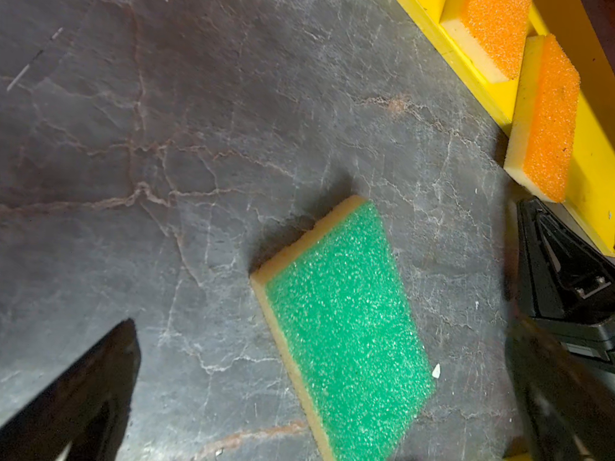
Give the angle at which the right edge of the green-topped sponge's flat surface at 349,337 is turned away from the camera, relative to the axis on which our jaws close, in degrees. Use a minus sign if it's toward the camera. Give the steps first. Normal (right, down, forward): (0.59, 0.17, -0.79)
Line between the fingertips: (1.00, 0.00, -0.03)
Result: 38
